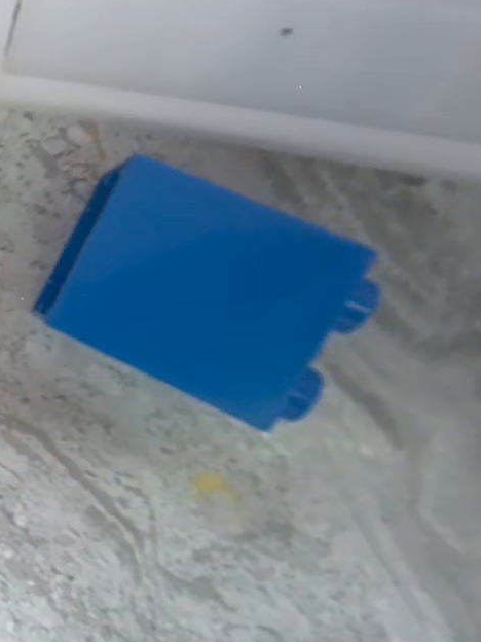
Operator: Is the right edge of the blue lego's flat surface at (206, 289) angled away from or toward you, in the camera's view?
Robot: Away from me.
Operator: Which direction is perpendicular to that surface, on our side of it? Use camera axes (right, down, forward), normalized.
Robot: x=0.30, y=0.06, z=-0.95
